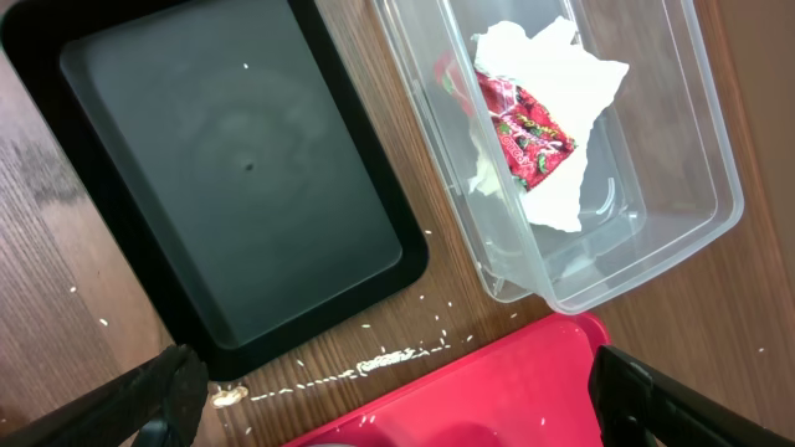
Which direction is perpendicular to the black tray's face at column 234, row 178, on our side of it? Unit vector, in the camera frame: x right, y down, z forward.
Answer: [0.26, 0.04, -0.96]
